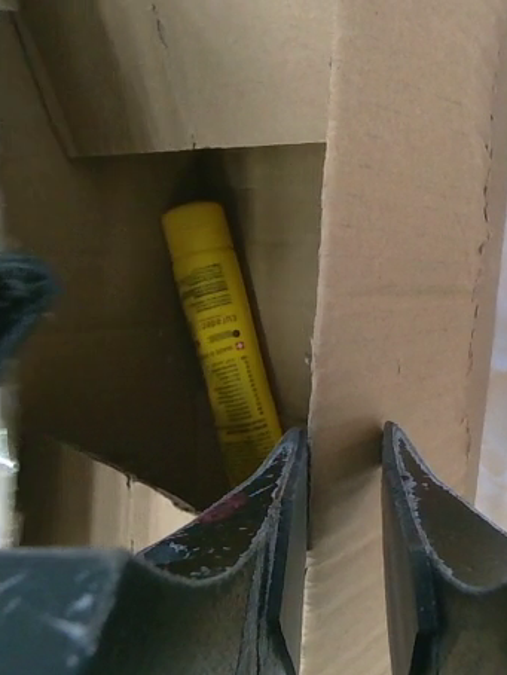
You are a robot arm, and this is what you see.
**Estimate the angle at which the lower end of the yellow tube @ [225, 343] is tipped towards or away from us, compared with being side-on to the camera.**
away from us by 1°

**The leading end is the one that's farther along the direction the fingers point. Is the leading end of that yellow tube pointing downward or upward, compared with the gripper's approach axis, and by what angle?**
upward by 46°

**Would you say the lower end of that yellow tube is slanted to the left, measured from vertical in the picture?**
no

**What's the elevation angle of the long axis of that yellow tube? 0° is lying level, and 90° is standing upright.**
6°

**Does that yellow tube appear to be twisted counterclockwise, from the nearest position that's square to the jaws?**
yes

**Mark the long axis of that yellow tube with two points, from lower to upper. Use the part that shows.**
[259, 479] and [191, 203]

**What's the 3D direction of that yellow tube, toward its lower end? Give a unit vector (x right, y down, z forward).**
(0.23, 0.97, 0.02)

